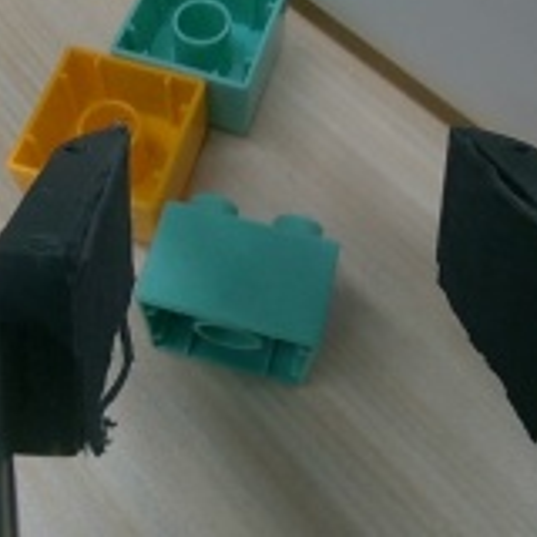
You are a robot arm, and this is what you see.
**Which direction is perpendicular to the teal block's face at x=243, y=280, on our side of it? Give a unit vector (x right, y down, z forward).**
(0.06, -0.33, -0.94)

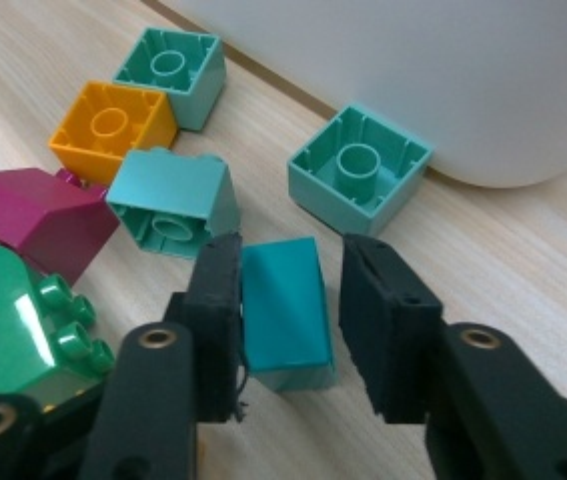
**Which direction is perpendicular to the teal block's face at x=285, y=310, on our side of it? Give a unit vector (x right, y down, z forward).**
(-0.09, -0.50, -0.86)

